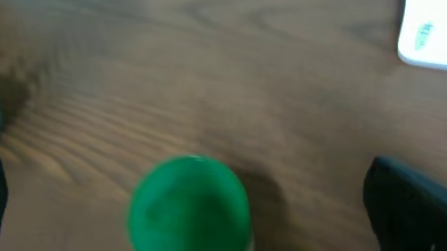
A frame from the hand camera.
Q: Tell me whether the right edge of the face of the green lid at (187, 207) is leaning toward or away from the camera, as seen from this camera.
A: toward
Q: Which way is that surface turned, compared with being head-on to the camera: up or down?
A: up
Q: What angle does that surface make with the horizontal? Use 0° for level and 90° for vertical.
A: 2°
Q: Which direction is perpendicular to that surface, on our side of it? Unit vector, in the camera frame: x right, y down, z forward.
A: x=-0.09, y=-0.54, z=-0.84
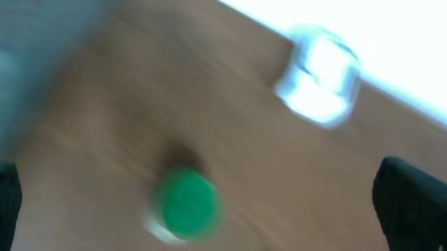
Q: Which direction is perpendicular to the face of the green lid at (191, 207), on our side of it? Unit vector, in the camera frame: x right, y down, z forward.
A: x=0.39, y=-0.27, z=-0.88
